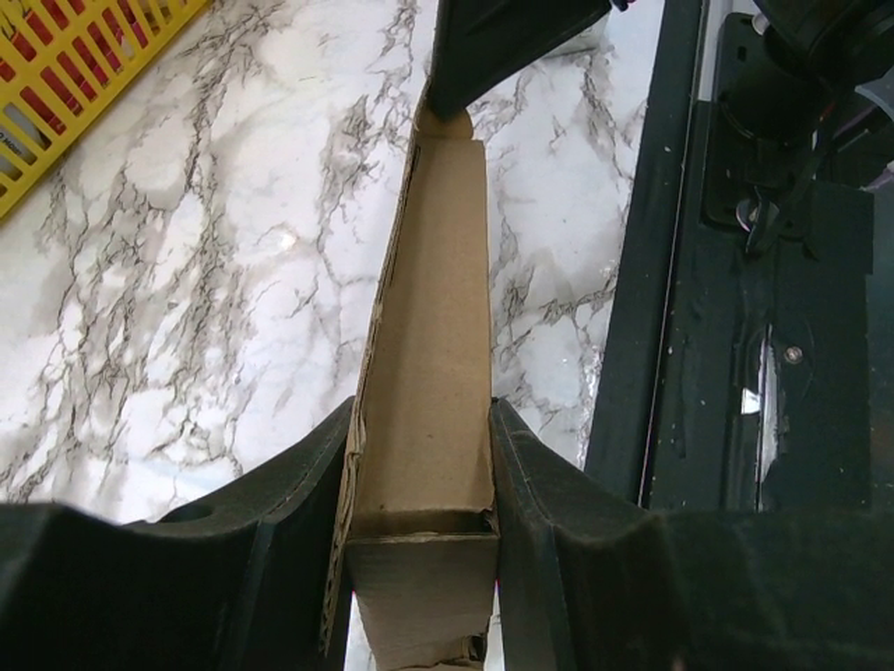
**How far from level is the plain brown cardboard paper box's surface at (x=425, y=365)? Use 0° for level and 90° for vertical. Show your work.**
Normal (right, down, forward): [0.08, -0.72, -0.69]
Up: [0.00, -0.36, -0.93]
Result: 26 degrees

